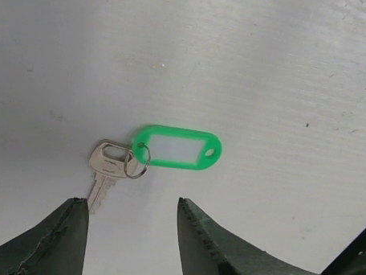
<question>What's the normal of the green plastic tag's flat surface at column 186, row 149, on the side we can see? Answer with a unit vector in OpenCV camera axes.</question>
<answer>[0.20, 0.56, -0.81]</answer>
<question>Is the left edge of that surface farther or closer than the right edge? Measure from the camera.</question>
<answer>Closer</answer>
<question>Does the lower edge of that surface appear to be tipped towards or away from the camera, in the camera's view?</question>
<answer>Away</answer>
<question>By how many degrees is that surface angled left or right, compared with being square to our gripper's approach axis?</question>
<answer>6° right</answer>
